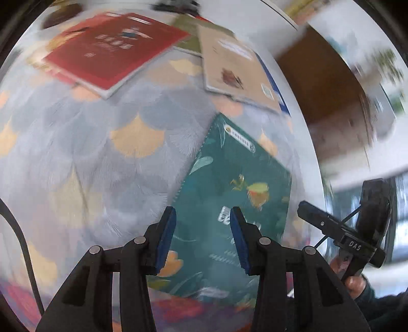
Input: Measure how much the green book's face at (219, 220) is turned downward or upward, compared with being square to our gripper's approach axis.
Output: 32° upward
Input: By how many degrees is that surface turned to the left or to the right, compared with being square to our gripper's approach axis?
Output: 29° to the right
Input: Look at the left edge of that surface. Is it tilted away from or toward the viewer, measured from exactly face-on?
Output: toward the viewer
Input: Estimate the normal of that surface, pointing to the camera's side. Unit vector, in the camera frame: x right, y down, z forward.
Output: (0.45, -0.28, -0.85)
